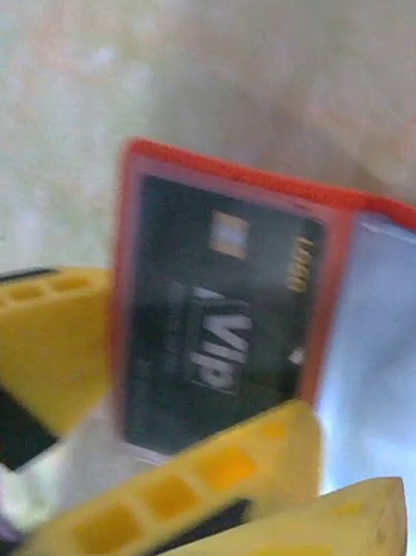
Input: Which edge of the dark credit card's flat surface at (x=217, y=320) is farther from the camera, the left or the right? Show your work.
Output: Normal (right, down, forward): x=-0.61, y=0.24, z=-0.76
Result: The left edge.
